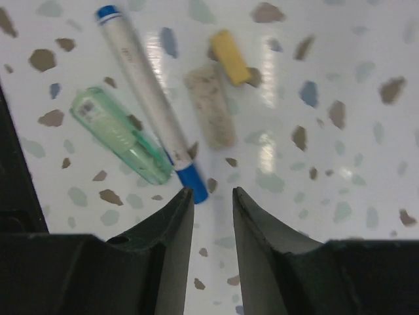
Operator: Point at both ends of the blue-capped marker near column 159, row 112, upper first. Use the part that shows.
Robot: column 106, row 5 and column 202, row 202
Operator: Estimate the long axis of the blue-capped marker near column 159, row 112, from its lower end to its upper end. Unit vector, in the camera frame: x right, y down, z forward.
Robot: x=-0.40, y=-0.88, z=-0.26
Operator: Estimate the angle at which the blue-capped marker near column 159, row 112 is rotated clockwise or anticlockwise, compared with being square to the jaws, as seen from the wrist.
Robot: Anticlockwise by 27 degrees
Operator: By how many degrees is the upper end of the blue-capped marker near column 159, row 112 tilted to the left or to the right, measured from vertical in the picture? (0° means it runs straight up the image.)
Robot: Left by 26 degrees
